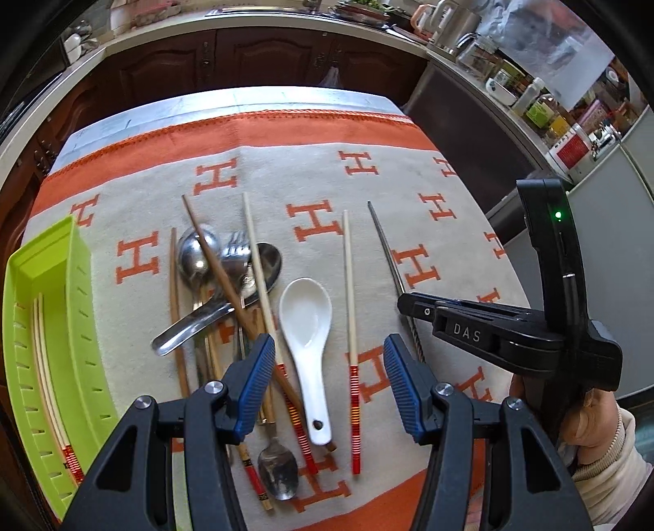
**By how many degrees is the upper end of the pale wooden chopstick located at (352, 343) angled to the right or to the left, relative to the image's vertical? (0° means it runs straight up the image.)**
Left by 2°

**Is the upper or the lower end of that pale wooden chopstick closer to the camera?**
Lower

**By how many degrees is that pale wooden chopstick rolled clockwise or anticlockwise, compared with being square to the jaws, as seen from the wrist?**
Anticlockwise by 1°

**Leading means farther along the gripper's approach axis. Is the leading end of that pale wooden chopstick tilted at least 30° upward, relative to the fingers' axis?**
Yes

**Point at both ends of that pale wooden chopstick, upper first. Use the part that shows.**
(344, 210) and (356, 474)

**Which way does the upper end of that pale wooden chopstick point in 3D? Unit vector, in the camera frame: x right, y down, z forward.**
x=-0.02, y=-0.88, z=0.48

